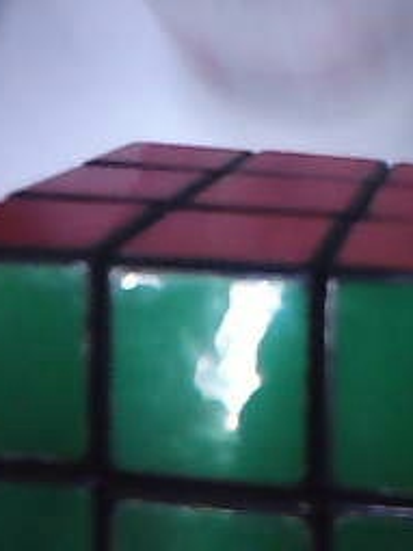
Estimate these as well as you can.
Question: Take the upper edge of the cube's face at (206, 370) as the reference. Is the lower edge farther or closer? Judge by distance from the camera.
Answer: farther

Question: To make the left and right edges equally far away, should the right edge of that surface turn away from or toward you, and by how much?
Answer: turn it away from me by 13 degrees

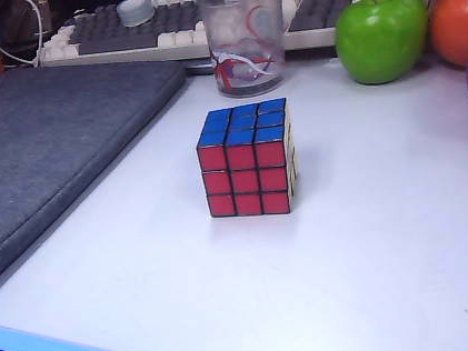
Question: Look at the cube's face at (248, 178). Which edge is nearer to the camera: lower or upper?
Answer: upper

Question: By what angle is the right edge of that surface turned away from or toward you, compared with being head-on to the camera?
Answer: toward by 7 degrees

